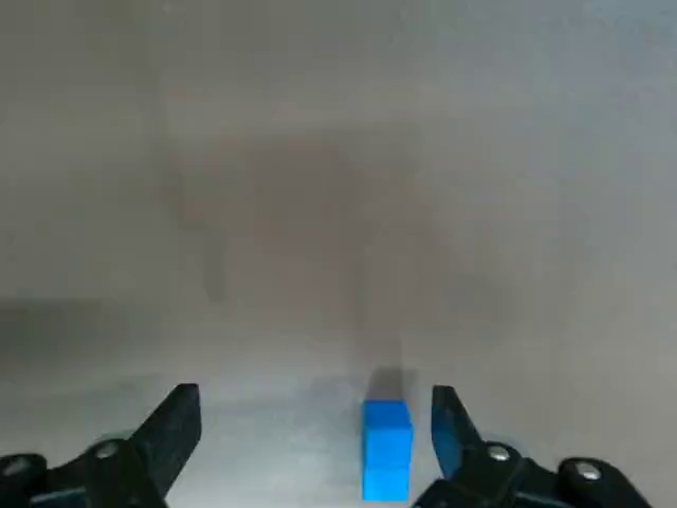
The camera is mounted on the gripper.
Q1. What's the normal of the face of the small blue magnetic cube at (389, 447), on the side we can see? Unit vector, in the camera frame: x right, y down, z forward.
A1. [-0.04, 0.26, -0.96]

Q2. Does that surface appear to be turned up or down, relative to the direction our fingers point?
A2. down

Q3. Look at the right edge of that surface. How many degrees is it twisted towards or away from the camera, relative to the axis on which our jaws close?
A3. towards by 1°

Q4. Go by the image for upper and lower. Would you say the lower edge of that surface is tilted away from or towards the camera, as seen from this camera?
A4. away

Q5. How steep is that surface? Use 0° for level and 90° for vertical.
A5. 3°

